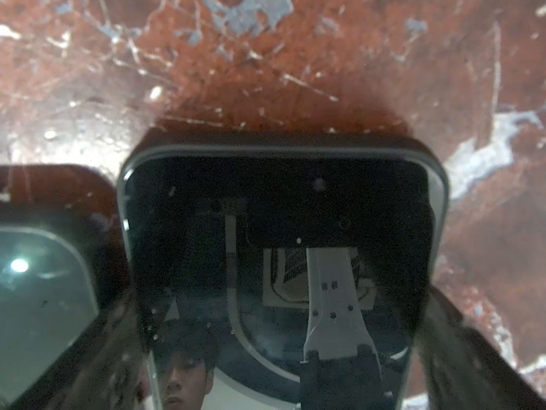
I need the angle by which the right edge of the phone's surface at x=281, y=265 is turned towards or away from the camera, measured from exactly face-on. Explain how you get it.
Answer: Normal (right, down, forward): x=0.01, y=0.53, z=-0.85
Result: away from the camera by 2°
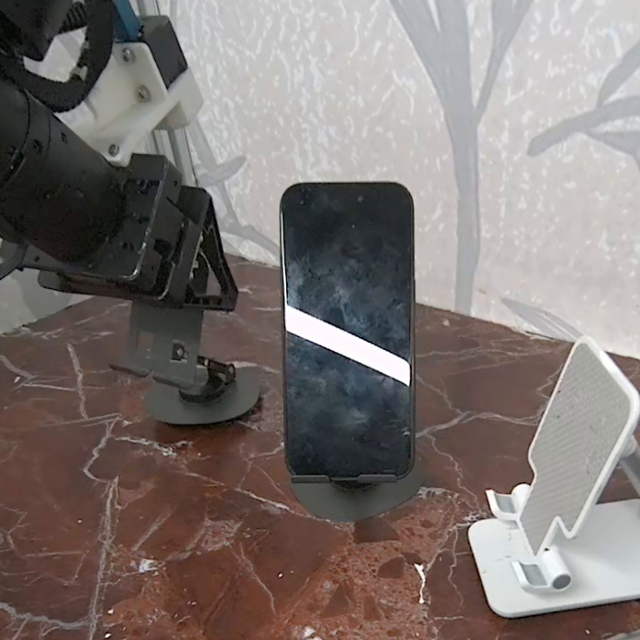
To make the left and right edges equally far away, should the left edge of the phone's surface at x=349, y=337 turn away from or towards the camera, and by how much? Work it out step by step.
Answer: Normal (right, down, forward): x=-0.14, y=-0.18, z=-0.97
Result: turn it towards the camera by 6°
